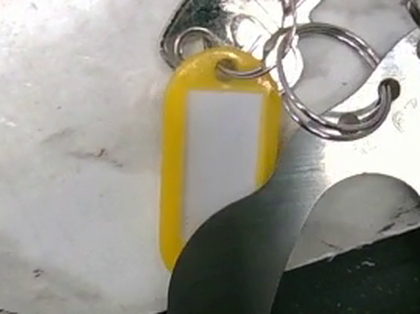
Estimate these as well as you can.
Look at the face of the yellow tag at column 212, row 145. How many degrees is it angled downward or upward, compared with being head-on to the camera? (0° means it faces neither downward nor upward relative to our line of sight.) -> down by 10°
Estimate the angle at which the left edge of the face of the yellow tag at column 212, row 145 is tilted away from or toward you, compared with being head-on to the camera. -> away by 4°
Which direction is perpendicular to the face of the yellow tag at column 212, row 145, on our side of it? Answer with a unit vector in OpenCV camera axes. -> (-0.08, 0.19, -0.98)
